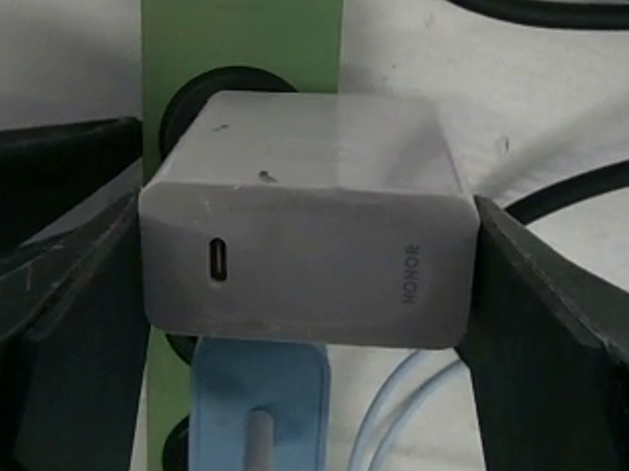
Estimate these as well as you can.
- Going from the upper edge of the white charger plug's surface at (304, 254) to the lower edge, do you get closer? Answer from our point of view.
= Nope.
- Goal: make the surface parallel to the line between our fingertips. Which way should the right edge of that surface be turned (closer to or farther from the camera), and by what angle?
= Turn it 5° farther from the camera.
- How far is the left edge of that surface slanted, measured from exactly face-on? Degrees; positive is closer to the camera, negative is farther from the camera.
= -6
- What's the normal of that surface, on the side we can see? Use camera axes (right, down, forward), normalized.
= (-0.09, 0.36, -0.93)
